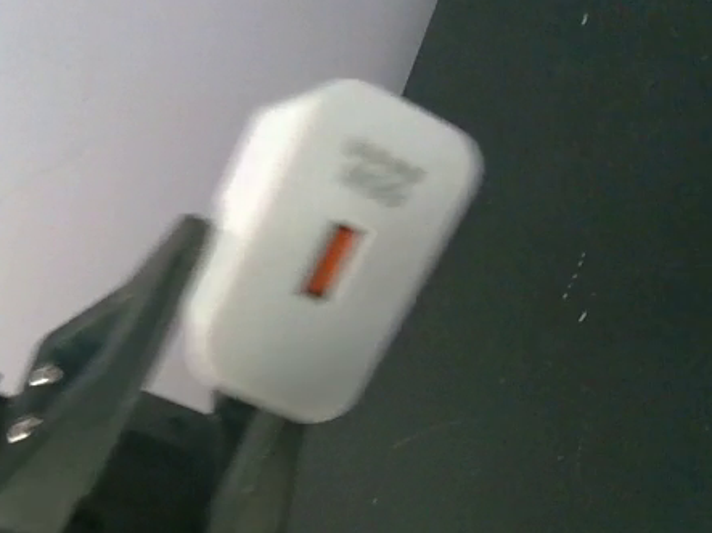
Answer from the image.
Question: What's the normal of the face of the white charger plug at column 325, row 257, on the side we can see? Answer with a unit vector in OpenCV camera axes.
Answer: [0.28, 0.19, -0.94]

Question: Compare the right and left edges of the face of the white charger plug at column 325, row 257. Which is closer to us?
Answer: Left.

